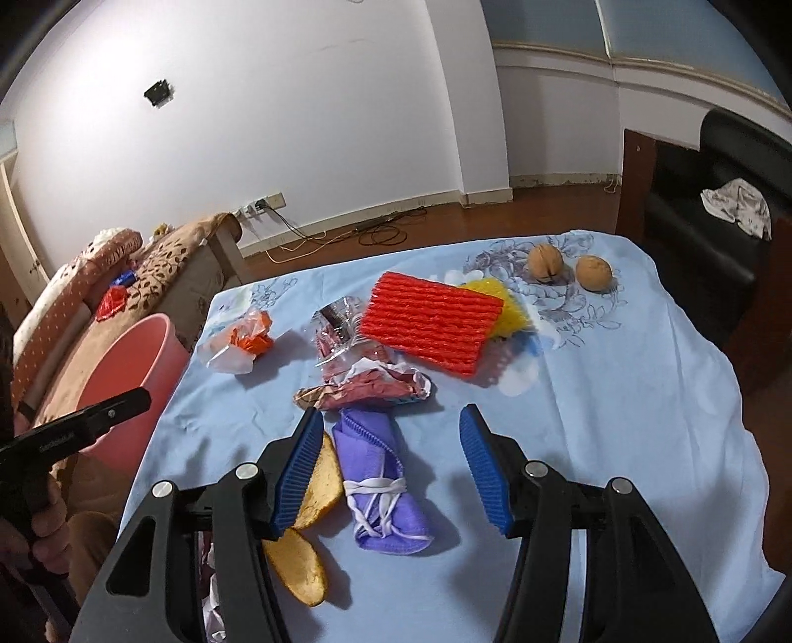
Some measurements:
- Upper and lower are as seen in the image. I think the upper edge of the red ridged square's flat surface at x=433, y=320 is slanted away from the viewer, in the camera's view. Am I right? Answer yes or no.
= Yes
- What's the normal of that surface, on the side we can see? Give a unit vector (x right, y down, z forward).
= [-0.15, -0.36, -0.92]
